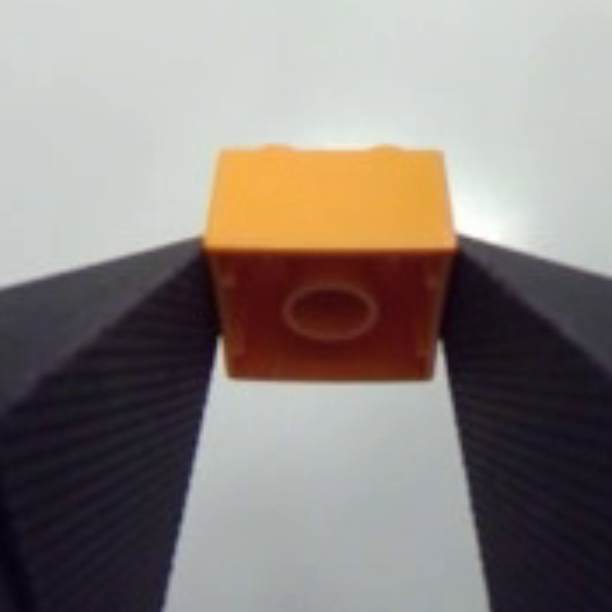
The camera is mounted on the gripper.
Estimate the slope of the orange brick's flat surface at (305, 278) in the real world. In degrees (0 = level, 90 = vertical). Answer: 73°
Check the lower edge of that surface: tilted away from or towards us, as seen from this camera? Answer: away
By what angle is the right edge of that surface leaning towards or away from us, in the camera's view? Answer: towards by 4°
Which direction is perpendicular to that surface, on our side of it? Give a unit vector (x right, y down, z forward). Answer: (-0.05, 0.74, -0.67)
